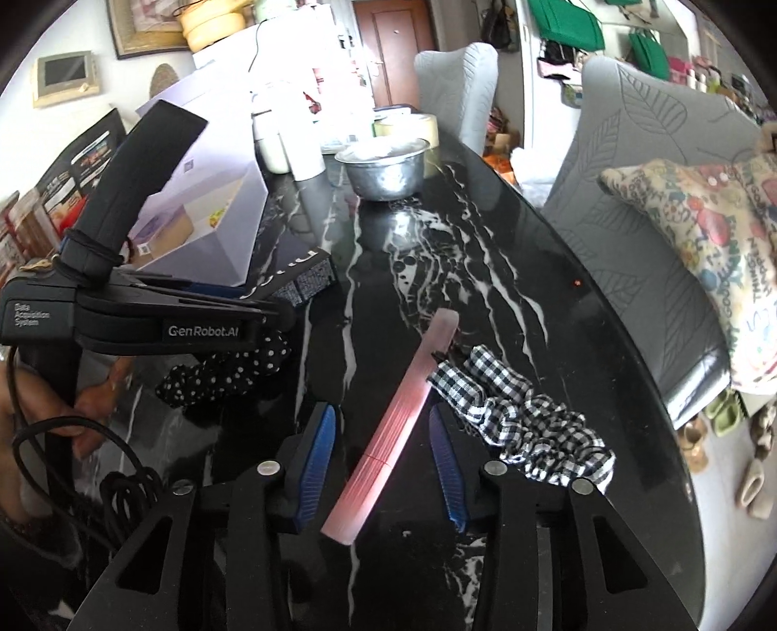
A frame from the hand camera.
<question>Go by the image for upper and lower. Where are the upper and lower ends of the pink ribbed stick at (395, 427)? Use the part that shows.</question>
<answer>(447, 308) and (337, 541)</answer>
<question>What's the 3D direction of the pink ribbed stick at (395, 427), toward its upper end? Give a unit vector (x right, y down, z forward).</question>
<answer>(0.41, -0.72, 0.56)</answer>
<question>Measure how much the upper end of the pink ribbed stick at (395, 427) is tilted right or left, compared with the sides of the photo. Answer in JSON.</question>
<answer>{"direction": "right", "degrees": 25}</answer>
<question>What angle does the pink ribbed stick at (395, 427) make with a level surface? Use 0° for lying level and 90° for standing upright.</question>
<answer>1 degree</answer>
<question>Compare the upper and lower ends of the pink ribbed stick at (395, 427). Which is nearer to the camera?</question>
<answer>lower</answer>
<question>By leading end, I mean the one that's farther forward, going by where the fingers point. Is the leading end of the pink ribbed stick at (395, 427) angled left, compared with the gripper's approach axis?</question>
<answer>no</answer>
